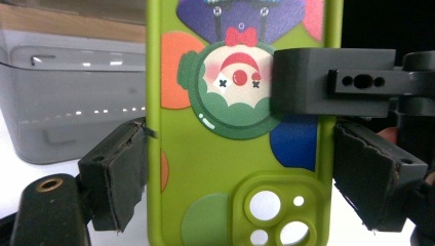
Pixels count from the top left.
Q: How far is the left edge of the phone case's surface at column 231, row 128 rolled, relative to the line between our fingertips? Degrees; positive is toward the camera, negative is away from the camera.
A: -1
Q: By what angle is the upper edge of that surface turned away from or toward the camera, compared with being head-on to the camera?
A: toward by 8°
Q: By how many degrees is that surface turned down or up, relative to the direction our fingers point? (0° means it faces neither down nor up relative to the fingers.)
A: up by 11°
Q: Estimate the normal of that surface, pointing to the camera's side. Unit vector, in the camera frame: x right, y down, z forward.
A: [-0.02, 0.11, -0.99]
